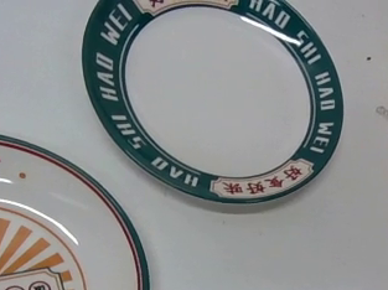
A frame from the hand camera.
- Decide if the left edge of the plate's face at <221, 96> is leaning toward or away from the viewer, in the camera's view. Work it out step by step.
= Normal (right, down, forward): [0.14, -0.41, -0.90]
Result: Toward the viewer
